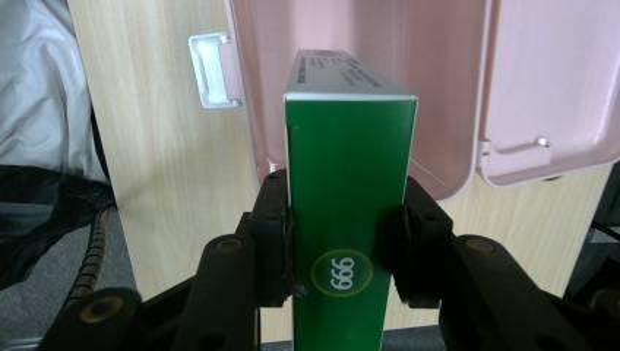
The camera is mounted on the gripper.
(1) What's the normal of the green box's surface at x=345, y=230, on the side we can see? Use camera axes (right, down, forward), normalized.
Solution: (0.02, 0.35, -0.94)
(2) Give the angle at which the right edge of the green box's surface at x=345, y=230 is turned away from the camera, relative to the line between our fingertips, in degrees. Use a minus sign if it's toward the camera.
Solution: 1
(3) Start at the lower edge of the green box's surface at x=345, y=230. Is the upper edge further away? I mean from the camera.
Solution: no
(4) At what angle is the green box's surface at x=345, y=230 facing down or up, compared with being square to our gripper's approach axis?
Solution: 3° down
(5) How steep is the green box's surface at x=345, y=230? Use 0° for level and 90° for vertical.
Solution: 6°
